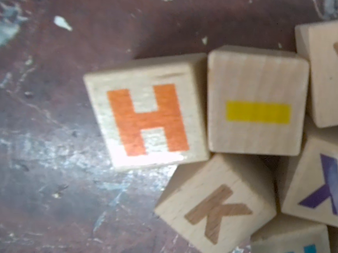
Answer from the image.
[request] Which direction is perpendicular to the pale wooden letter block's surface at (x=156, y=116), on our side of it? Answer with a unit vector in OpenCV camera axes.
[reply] [-0.29, 0.32, -0.90]
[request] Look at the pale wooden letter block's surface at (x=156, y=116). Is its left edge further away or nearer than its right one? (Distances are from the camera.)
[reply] Further away
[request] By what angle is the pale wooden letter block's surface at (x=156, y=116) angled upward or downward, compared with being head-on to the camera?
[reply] Down by 18 deg
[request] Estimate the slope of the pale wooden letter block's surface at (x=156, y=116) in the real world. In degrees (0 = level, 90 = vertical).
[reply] 1 deg
